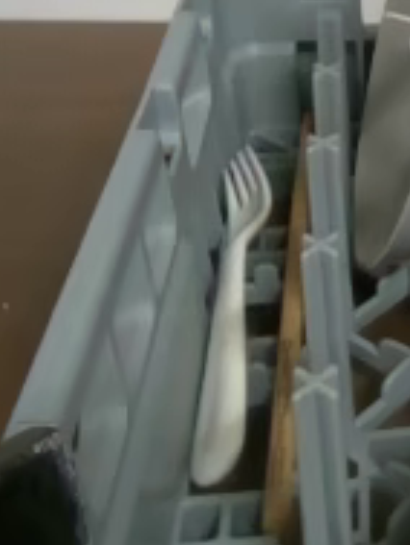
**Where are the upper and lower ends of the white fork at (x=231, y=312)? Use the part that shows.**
(x=252, y=149) and (x=210, y=486)

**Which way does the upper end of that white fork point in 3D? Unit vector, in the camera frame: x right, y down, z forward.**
[0.09, -0.66, 0.74]

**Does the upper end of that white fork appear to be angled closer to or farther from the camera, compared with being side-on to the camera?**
farther

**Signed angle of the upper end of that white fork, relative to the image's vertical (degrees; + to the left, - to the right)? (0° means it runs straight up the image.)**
-7

